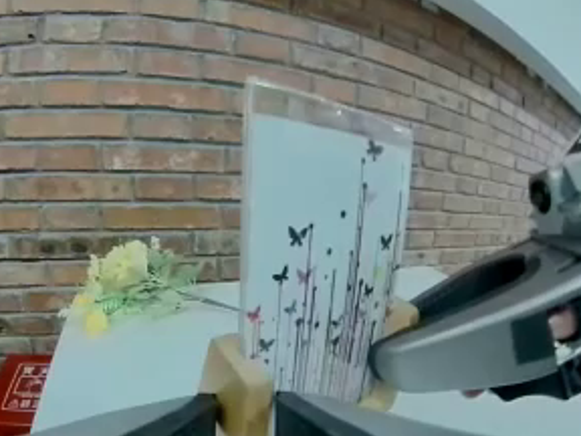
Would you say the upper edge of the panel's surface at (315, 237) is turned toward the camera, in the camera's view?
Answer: yep
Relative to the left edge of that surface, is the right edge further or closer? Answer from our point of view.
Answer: further
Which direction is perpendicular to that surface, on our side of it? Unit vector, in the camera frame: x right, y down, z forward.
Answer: x=0.62, y=0.09, z=-0.78
